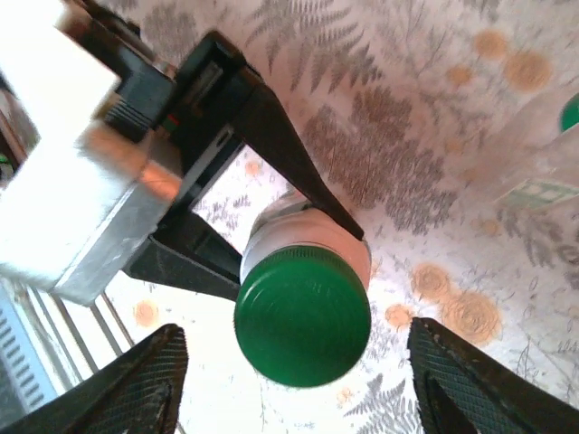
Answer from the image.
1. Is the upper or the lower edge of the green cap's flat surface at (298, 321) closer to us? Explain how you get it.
Normal (right, down, forward): [-0.02, 0.15, -0.99]
Result: upper
